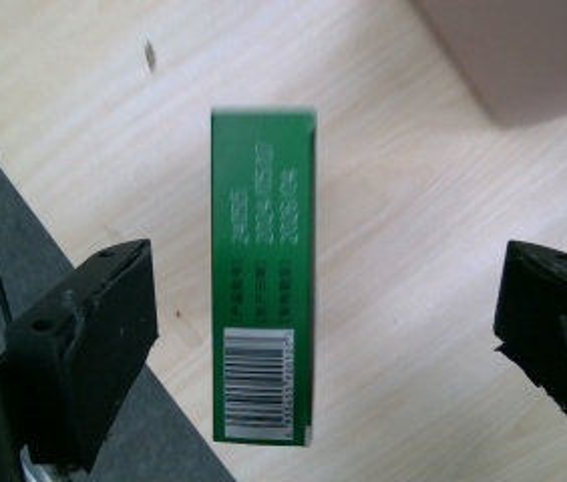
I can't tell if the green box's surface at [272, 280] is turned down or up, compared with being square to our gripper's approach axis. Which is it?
up
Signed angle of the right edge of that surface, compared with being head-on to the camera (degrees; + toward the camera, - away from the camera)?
6
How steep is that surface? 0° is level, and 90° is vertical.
3 deg
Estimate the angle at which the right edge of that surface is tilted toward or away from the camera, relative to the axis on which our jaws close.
4 deg toward the camera
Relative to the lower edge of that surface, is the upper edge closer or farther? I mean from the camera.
closer
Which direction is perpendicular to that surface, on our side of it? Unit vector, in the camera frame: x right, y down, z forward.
(-0.09, 0.08, -0.99)
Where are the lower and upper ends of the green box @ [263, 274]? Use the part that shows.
[265, 446] and [261, 110]
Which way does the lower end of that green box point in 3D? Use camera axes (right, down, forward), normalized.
(0.01, 1.00, 0.07)
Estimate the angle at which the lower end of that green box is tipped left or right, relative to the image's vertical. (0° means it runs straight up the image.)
1 deg right
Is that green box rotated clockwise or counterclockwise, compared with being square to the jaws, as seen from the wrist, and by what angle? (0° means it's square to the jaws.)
0 deg
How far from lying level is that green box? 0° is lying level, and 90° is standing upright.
0 deg
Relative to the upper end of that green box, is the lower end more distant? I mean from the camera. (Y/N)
Y
